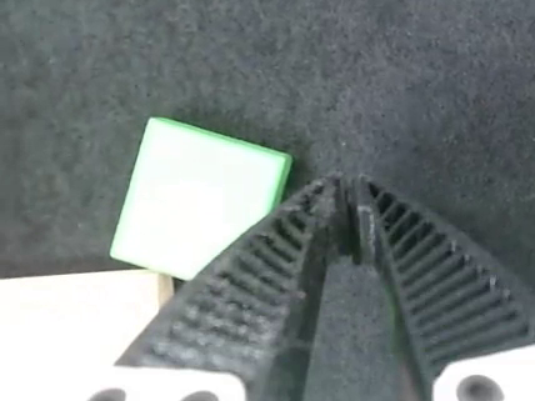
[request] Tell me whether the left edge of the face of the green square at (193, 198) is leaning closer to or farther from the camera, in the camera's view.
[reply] Farther from the camera
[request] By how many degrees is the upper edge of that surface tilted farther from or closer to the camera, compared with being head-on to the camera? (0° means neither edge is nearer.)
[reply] Closer to the camera by 7 deg
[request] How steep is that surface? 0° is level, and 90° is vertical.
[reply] 0 deg
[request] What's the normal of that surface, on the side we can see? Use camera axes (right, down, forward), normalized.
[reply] x=-0.29, y=0.12, z=-0.95
